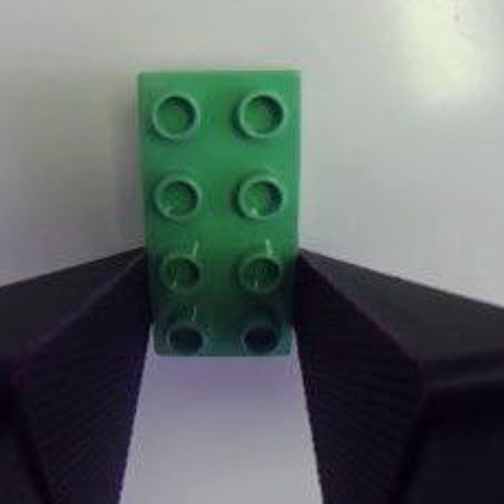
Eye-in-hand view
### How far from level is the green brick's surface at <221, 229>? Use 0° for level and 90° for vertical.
3°

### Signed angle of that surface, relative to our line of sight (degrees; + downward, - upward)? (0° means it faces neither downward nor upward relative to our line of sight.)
16

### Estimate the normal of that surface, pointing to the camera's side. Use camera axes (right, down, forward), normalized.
[0.02, 0.32, -0.95]

